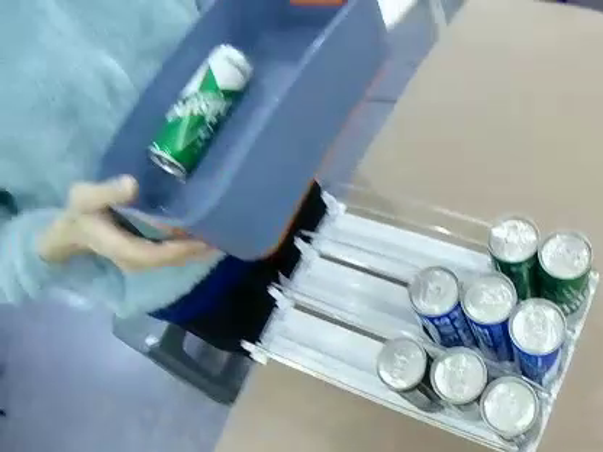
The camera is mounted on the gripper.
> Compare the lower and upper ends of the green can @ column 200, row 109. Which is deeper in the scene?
The upper end
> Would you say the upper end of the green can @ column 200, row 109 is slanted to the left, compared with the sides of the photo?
No
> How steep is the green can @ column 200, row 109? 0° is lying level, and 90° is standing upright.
6 degrees
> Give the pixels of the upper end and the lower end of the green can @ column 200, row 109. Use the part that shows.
column 239, row 51 and column 164, row 169
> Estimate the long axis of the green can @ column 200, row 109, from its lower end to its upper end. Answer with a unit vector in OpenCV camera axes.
x=0.44, y=-0.88, z=0.19
